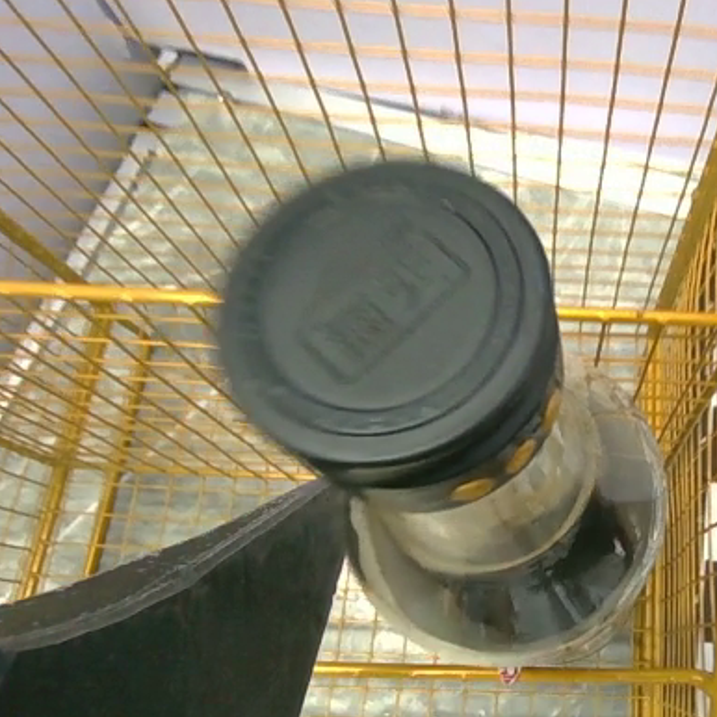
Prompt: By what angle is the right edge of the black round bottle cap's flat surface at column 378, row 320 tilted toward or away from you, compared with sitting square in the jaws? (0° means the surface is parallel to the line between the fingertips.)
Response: 3 degrees away

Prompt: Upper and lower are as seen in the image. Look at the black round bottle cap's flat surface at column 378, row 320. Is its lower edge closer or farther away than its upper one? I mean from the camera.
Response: Closer

